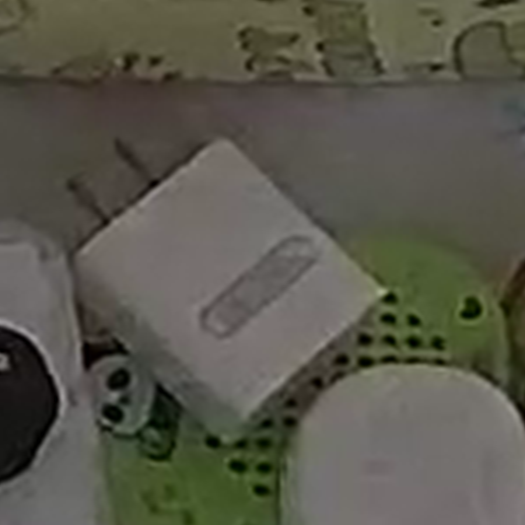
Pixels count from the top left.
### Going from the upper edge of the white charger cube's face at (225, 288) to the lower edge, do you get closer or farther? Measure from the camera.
closer

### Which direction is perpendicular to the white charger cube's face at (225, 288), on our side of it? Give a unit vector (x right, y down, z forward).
[0.12, -0.34, -0.93]

